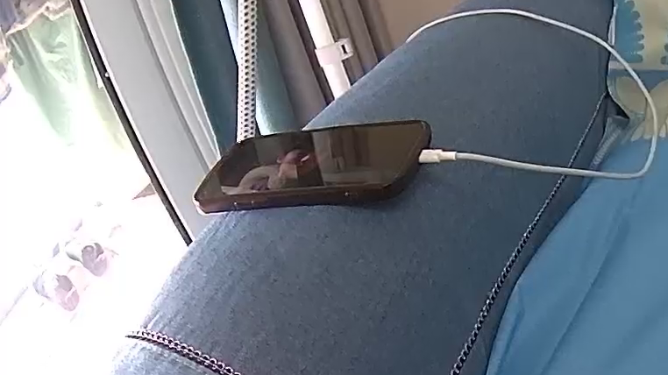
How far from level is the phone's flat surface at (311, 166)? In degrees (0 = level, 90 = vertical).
8°

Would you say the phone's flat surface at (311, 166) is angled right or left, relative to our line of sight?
Left

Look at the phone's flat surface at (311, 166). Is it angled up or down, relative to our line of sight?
Up

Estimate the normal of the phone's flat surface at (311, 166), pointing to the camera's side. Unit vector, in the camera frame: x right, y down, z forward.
x=-0.30, y=-0.81, z=-0.51

